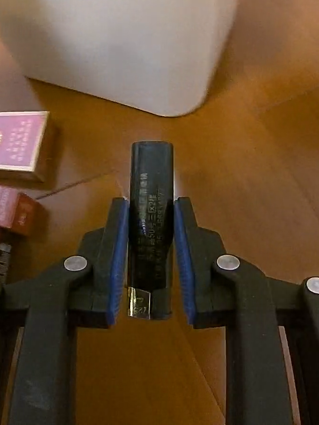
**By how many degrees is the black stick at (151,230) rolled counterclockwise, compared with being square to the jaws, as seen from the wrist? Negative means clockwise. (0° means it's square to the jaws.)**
-1

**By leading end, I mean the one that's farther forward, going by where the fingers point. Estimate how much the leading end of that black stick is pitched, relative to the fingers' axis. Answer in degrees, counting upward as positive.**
57

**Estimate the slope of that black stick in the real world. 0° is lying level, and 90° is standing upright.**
11°.

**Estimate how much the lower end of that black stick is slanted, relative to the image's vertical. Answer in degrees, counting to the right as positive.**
-1

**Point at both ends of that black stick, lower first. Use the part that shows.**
(149,319) and (153,141)

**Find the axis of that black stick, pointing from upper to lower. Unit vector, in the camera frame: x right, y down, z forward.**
(-0.02, 1.00, -0.04)

